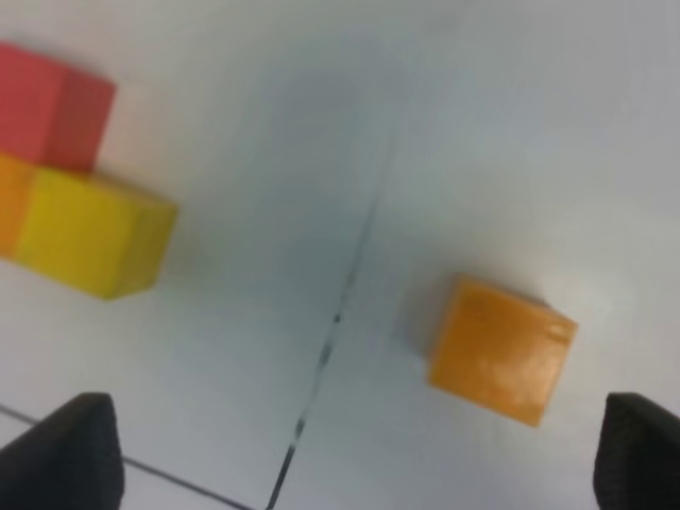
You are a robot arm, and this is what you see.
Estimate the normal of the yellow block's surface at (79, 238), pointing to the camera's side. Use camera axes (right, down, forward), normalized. (-0.07, 0.05, -1.00)
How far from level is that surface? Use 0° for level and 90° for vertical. 5°.
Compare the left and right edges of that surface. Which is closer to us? The right edge.
